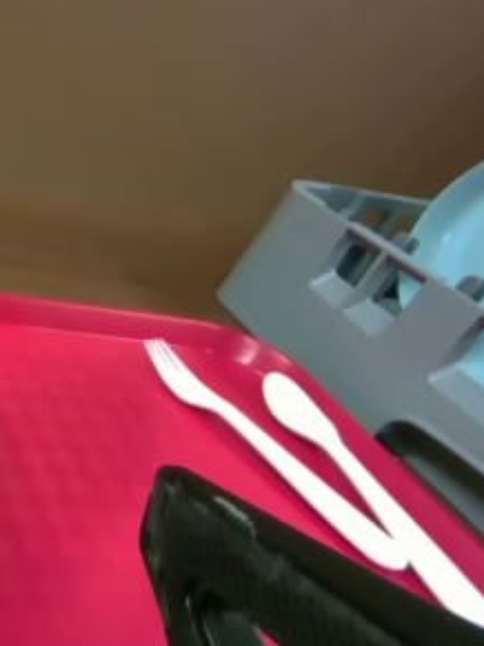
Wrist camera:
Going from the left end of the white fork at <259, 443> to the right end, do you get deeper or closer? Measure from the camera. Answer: Closer
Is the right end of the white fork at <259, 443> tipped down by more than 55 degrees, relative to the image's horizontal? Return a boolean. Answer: False
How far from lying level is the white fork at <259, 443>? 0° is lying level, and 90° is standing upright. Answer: 4 degrees
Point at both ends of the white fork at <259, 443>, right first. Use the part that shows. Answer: <406, 566> and <142, 345>
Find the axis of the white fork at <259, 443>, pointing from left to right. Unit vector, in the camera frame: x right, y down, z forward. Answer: x=0.69, y=0.55, z=-0.47
